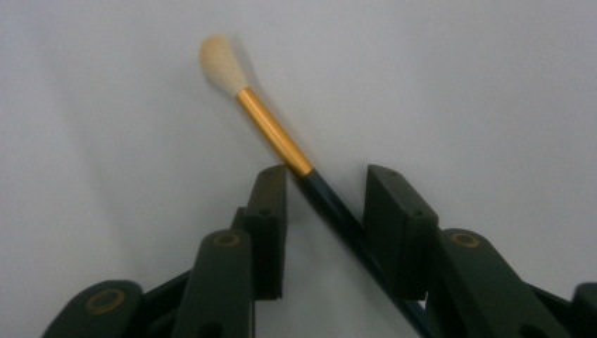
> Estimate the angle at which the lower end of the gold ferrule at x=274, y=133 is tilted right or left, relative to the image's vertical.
38 deg right
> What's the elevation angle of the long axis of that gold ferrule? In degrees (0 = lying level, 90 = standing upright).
0 deg
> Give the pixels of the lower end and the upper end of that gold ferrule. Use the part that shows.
x=306, y=174 and x=240, y=90
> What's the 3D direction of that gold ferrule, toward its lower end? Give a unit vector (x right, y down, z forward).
x=0.62, y=0.78, z=0.02
